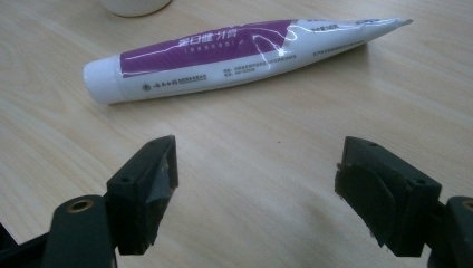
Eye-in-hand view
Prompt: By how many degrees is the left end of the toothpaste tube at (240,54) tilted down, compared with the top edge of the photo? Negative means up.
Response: 11

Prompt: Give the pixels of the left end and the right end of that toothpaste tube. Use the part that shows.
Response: (86,85) and (411,22)

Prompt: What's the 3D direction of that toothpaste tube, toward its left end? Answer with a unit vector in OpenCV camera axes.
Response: [-0.98, 0.19, -0.01]

